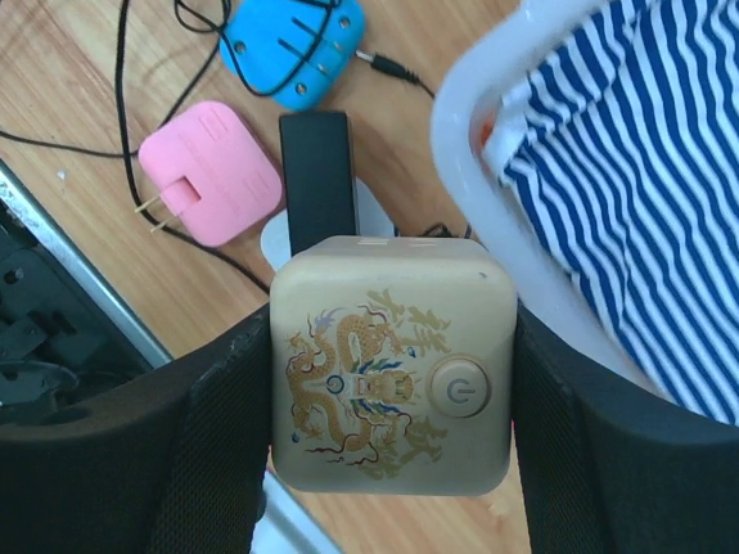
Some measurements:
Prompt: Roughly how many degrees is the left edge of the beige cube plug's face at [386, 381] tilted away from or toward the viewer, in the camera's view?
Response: 4° away.

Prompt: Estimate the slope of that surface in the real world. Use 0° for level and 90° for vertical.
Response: 8°.

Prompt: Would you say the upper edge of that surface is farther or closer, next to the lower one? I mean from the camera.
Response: Closer.

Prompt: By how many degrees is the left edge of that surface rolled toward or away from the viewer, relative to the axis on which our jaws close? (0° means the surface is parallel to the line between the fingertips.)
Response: 0°.

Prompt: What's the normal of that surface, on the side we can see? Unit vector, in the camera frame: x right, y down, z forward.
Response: x=-0.10, y=0.12, z=-0.99

